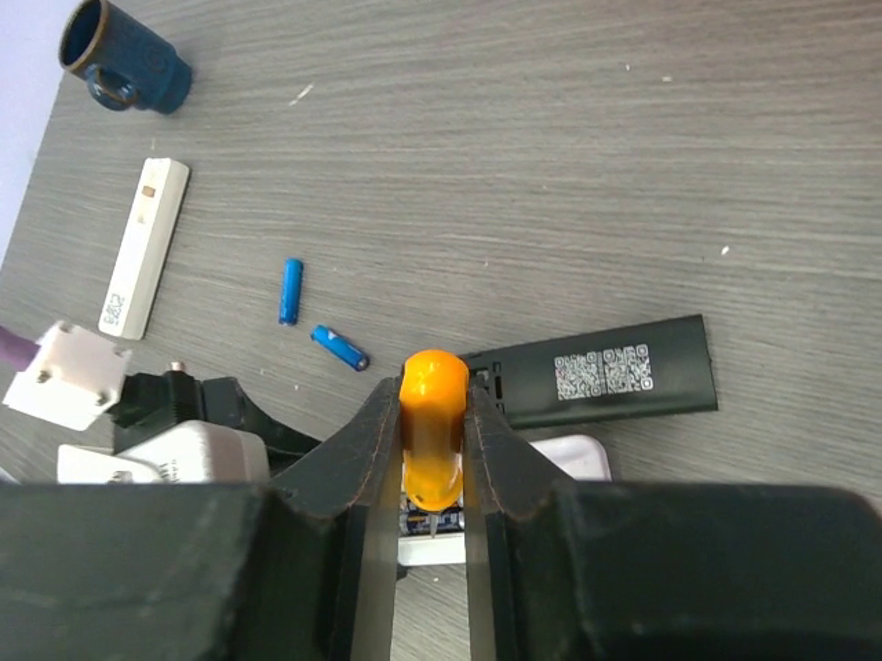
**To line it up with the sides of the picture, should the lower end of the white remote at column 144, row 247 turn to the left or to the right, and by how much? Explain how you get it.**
Ends: lower column 120, row 337; upper column 169, row 158
Result: turn it right by 15 deg

